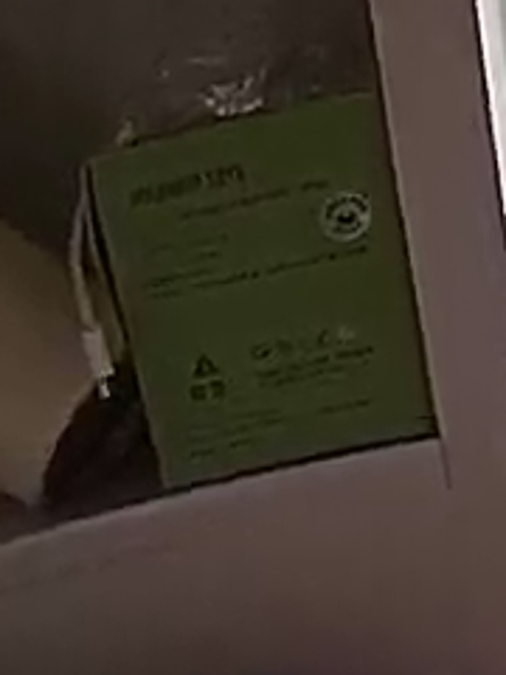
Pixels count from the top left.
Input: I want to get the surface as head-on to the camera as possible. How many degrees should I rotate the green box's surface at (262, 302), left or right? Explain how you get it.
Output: Normal (right, down, forward): x=-0.20, y=0.28, z=-0.94
Result: Turn it right by 12°
